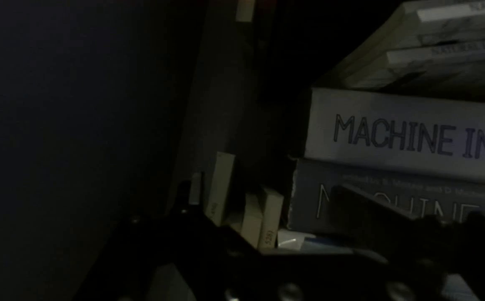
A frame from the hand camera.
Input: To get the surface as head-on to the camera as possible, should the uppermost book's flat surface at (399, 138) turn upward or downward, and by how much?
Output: turn it 8° downward
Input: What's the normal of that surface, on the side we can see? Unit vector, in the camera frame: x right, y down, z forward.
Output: x=0.00, y=-0.08, z=-1.00
